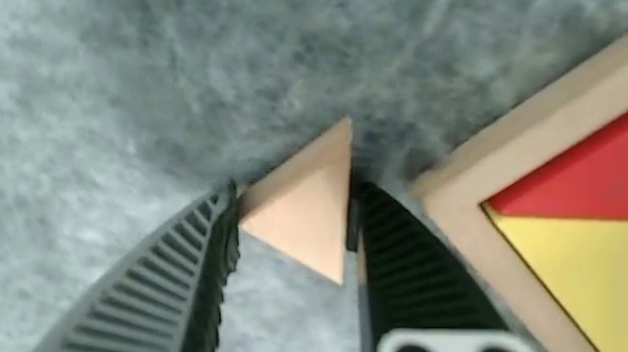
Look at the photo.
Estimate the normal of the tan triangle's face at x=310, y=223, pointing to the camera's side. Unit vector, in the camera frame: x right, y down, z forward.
[0.05, 0.53, -0.85]
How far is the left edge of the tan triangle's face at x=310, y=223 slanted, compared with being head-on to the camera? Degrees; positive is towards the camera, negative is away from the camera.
3
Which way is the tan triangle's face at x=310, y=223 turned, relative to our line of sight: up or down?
Down.
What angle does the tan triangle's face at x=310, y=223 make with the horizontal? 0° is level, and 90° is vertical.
1 degree.
